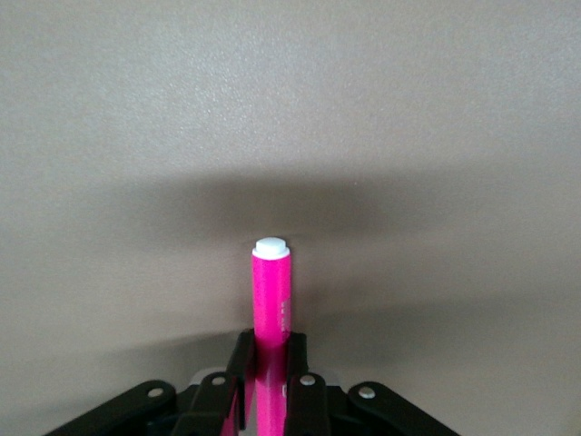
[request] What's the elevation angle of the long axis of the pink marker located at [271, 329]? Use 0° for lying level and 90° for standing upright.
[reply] 0 degrees
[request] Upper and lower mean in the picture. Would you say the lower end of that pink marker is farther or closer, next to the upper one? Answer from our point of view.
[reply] farther
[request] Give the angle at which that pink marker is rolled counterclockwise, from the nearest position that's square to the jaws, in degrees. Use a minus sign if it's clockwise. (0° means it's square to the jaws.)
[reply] -3
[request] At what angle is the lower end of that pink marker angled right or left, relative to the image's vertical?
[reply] left by 1 degree
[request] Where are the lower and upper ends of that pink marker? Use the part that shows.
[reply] [269, 435] and [272, 237]
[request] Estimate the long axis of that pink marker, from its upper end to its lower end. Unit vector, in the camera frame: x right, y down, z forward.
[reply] (-0.03, 0.98, 0.20)
